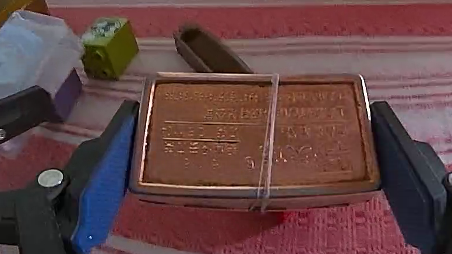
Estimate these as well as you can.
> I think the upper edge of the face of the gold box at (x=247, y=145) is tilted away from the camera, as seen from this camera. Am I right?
yep
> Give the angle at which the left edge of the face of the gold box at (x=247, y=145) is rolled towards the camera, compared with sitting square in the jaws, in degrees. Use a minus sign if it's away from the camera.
1
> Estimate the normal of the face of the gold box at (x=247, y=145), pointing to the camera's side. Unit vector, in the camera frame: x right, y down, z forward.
x=-0.05, y=-0.38, z=-0.92
